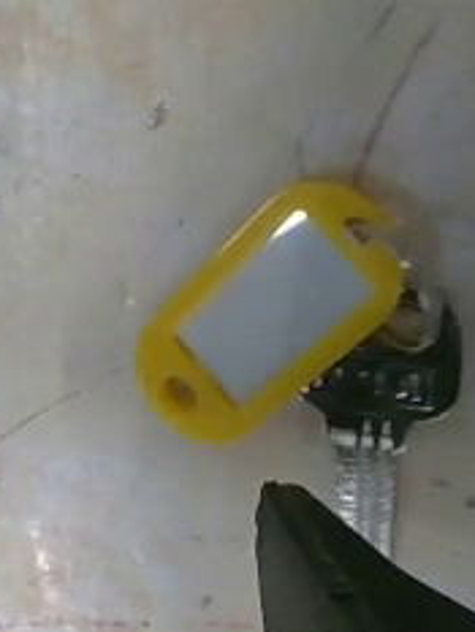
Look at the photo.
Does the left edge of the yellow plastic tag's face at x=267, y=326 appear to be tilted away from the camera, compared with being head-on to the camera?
Yes
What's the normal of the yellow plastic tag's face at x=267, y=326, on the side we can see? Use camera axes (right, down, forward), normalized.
(-0.38, 0.35, -0.86)
